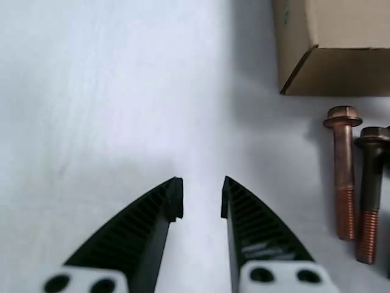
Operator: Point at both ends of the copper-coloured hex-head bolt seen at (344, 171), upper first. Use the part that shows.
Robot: (342, 105) and (345, 240)
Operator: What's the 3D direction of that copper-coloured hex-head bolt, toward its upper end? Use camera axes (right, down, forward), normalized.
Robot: x=0.07, y=-0.98, z=0.16
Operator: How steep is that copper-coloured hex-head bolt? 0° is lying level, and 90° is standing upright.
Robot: 7 deg
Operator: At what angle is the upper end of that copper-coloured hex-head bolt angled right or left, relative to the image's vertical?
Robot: 1 deg left
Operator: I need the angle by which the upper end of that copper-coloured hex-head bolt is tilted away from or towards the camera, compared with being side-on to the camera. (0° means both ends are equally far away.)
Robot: 6 deg away
